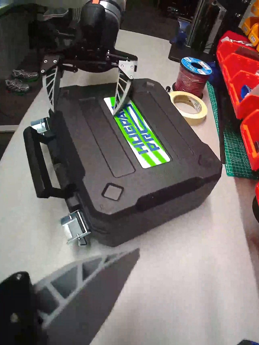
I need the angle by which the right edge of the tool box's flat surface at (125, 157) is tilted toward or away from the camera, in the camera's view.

away by 3 degrees

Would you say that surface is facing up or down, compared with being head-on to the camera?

up

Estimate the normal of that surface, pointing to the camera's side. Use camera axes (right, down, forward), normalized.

(0.04, -0.59, -0.81)

